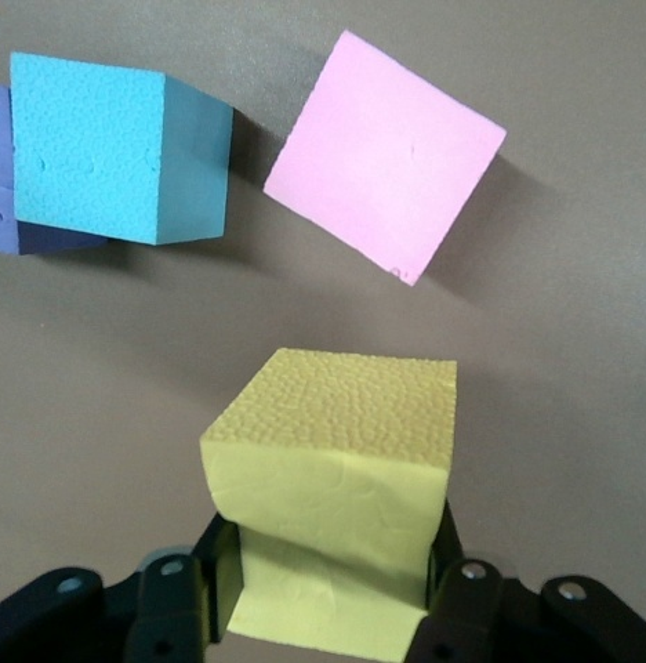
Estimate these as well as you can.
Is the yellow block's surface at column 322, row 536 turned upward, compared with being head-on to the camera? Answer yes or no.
No.
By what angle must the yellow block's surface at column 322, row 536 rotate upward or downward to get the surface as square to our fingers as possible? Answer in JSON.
{"turn": "up", "degrees": 15}
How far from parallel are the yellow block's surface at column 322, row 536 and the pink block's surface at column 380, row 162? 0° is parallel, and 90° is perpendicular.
7°.
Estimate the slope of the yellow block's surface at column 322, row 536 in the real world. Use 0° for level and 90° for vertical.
7°.
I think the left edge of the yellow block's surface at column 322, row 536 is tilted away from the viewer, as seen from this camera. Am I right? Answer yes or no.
Yes.
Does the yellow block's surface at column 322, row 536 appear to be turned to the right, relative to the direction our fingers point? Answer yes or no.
No.
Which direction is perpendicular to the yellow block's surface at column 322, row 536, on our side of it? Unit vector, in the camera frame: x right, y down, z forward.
(-0.24, 0.33, -0.91)
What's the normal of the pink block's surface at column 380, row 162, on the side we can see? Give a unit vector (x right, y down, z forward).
(-0.21, 0.22, -0.95)
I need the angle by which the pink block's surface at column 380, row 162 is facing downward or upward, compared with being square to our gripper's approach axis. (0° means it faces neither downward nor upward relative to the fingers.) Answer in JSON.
{"direction": "down", "degrees": 8}
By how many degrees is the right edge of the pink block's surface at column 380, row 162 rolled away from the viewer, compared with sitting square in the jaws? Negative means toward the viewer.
-7
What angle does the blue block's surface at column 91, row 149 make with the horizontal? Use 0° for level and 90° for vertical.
1°.
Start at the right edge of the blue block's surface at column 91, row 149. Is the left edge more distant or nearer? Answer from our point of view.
More distant.
